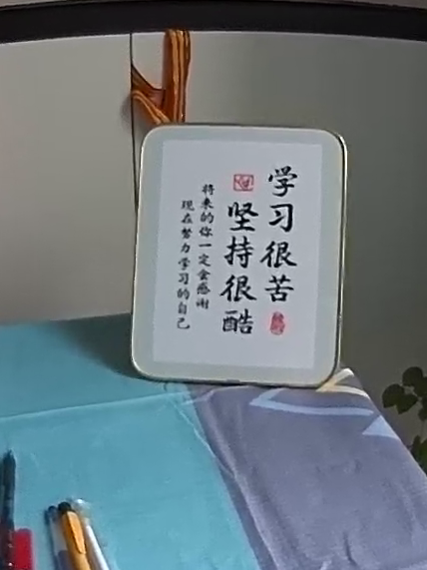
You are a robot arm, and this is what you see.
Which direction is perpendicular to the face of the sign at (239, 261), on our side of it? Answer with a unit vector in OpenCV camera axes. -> x=-0.11, y=-0.02, z=-0.99
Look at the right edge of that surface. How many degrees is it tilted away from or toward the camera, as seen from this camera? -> Toward the camera by 4°
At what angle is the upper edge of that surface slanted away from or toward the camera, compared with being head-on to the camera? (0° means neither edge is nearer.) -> Away from the camera by 3°
